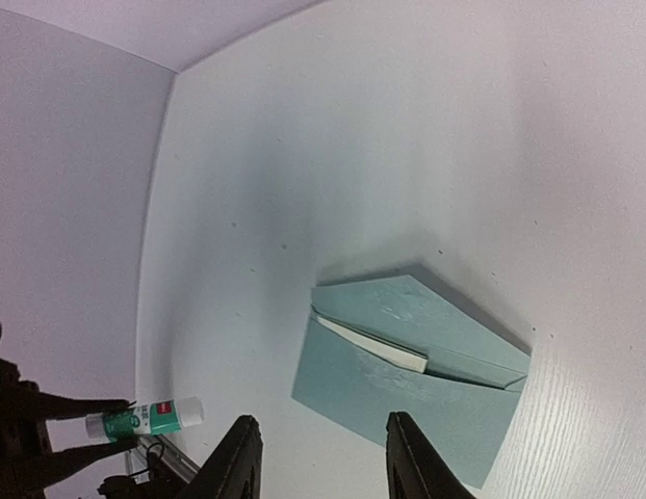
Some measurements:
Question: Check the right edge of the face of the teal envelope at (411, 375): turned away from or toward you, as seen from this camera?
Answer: Toward

